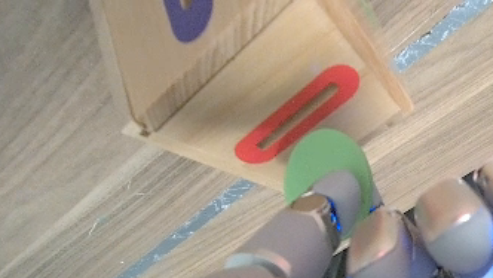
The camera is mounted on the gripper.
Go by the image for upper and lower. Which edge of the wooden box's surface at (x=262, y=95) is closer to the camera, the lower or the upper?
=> upper
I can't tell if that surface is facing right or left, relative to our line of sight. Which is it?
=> right
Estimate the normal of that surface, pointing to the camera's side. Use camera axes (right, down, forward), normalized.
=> (0.21, 0.76, -0.61)
